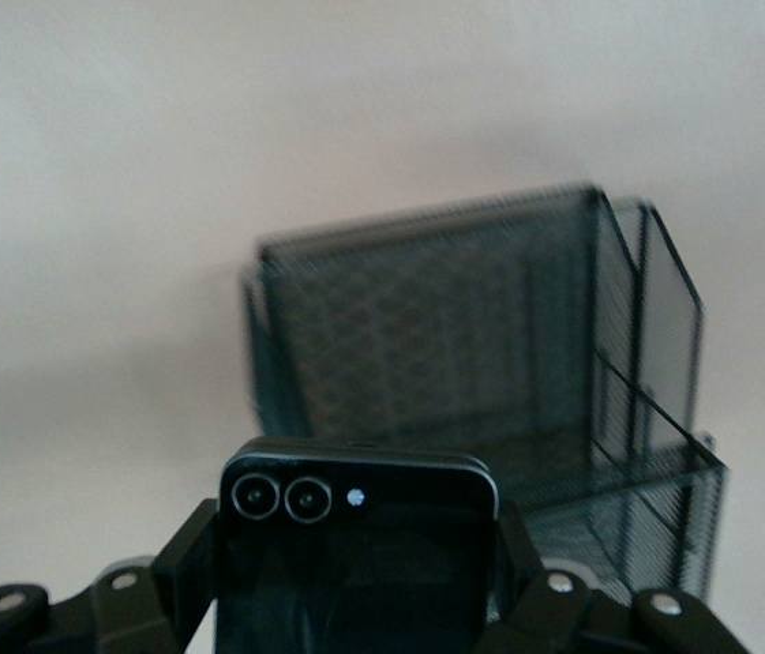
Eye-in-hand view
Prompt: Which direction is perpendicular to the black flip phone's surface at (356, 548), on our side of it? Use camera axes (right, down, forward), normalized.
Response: (-0.04, 0.06, -1.00)

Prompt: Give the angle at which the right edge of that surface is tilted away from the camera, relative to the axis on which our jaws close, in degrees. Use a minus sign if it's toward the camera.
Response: -1

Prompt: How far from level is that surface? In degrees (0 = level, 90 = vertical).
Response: 21 deg

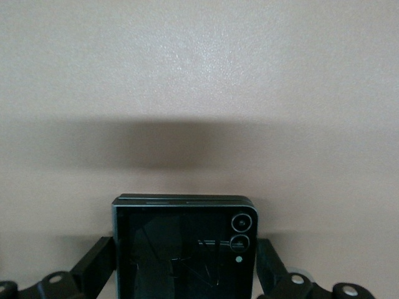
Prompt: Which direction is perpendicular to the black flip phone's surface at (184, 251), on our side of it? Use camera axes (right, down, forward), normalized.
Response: (0.04, 0.16, -0.99)

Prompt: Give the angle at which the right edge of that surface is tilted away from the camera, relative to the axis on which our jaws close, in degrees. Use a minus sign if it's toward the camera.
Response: 3

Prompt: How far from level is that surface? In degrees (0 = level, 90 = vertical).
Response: 2 deg

